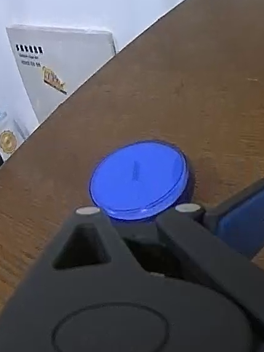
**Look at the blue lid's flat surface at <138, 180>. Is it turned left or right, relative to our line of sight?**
Left.

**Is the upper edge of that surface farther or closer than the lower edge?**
Farther.

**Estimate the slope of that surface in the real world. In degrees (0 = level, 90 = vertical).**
3°.

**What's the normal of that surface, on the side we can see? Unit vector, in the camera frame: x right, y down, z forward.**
(-0.30, -0.72, -0.63)

